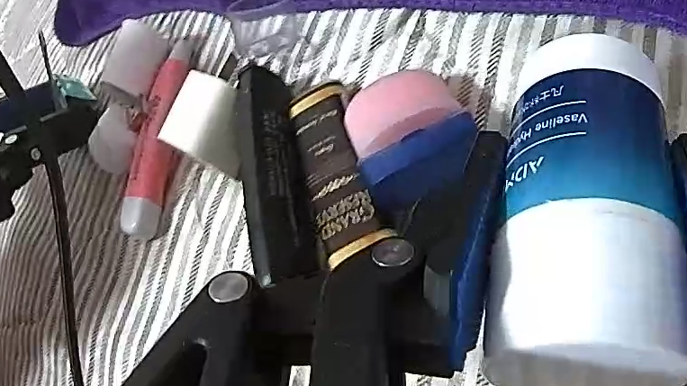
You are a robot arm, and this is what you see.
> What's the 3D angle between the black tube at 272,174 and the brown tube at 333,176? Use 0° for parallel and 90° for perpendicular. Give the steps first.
Ends: lower 291,282; upper 262,64
Axis, upper to lower (right, down, forward): [0.17, 0.88, -0.45]
Other ends: upper 313,86; lower 359,266
Other axis, lower to upper: [-0.21, -0.84, 0.49]
Result: 4°
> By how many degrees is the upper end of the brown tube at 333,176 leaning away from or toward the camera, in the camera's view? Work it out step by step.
Ends: upper 313,86; lower 359,266
Axis, lower to upper (right, down, forward): [-0.21, -0.84, 0.49]
Result: away by 32°
